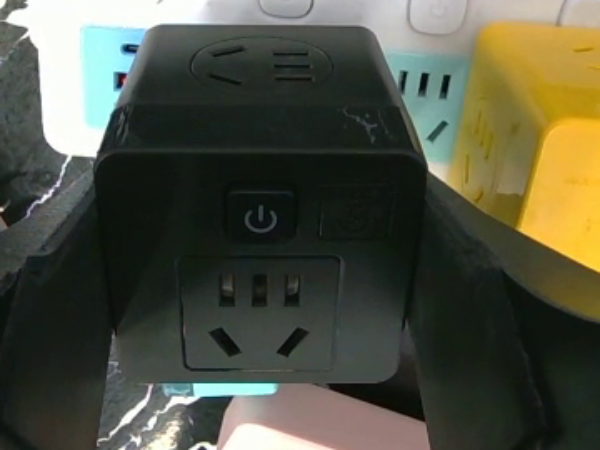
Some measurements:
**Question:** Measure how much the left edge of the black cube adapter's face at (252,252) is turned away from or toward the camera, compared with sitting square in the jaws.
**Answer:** Toward the camera by 1°

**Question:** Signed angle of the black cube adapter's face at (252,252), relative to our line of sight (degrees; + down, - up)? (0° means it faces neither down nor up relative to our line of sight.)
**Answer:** 35

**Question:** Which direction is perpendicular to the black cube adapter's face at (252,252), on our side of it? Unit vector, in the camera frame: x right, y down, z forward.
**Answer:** x=0.05, y=0.54, z=-0.84

